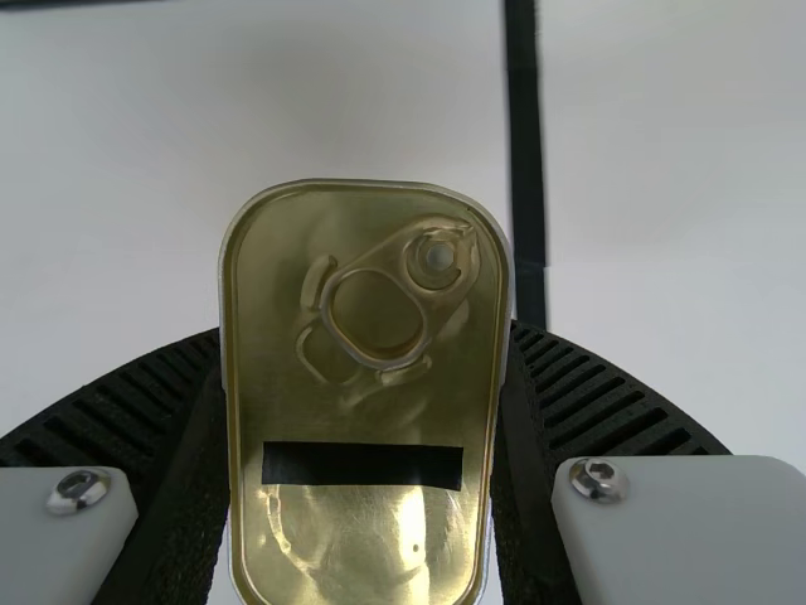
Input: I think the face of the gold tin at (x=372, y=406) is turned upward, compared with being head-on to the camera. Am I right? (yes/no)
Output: no
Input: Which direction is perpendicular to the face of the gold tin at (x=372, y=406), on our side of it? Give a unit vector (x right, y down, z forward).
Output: [0.04, 0.13, -0.99]
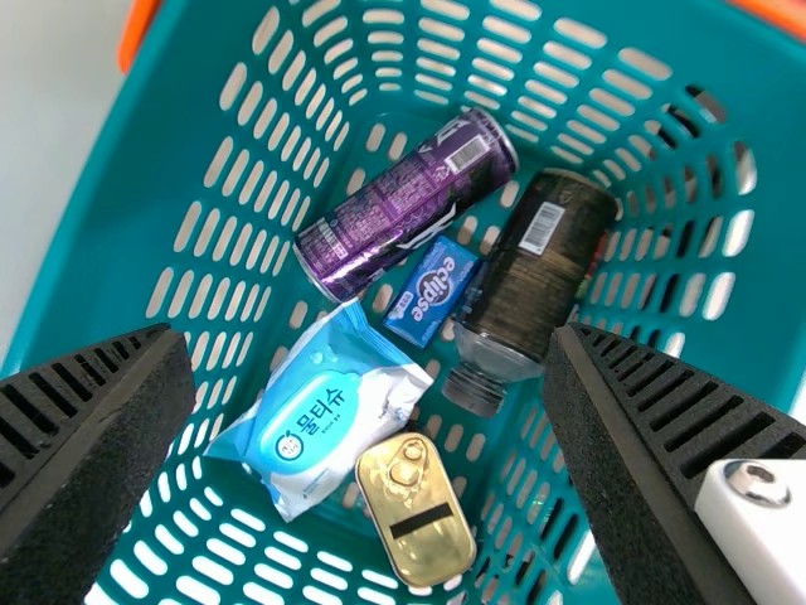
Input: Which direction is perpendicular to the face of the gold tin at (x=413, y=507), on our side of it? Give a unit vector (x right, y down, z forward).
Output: [0.01, 0.01, -1.00]
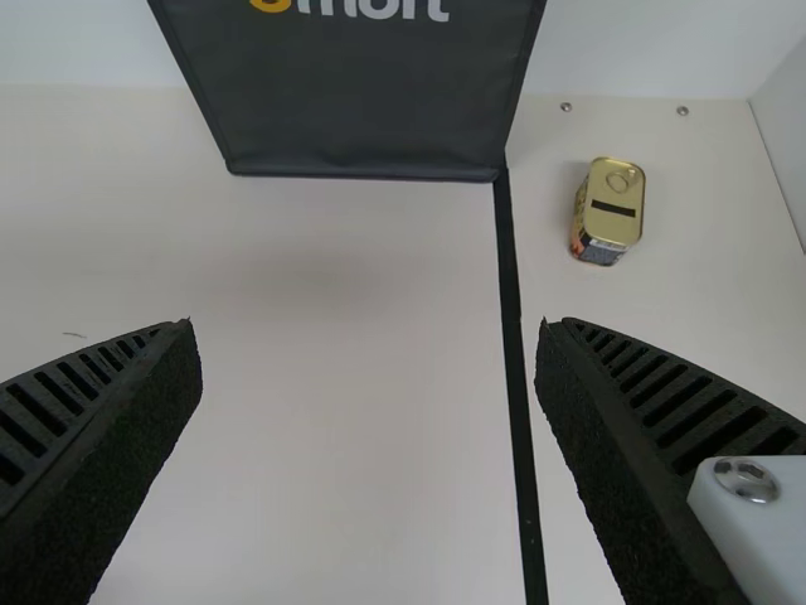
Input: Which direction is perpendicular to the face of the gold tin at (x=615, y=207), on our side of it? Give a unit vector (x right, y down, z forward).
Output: [0.01, -0.37, -0.93]
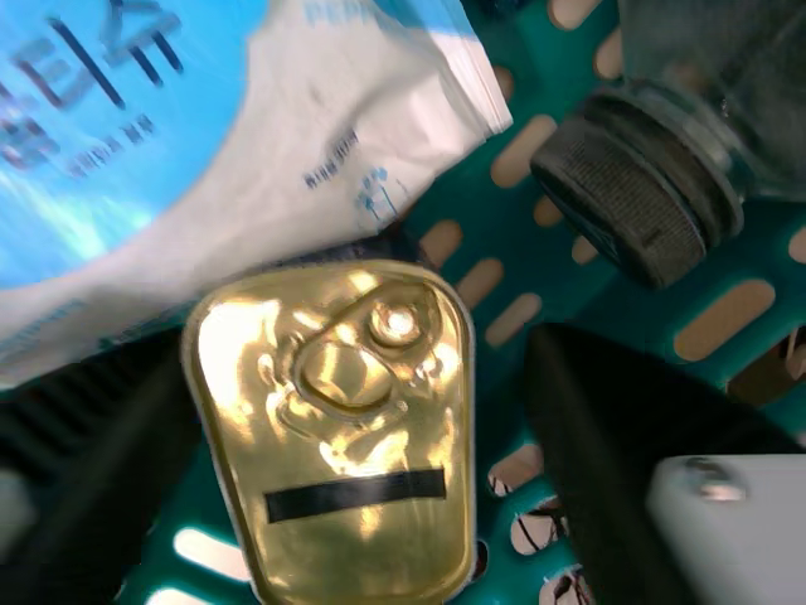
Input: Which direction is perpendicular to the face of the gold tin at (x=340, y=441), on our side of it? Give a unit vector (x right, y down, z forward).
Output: [0.11, 0.41, -0.90]
